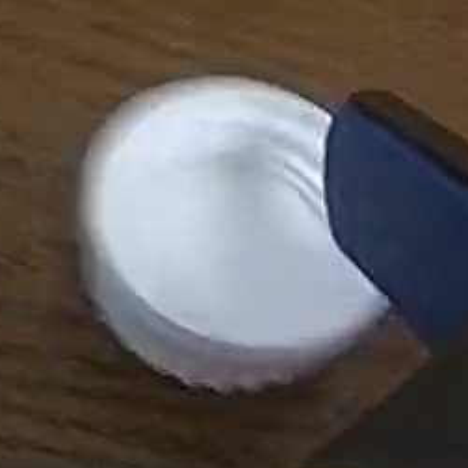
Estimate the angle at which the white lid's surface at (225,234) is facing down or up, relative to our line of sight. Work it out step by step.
Normal (right, down, forward): x=0.23, y=-0.51, z=-0.83
Result: 31° up
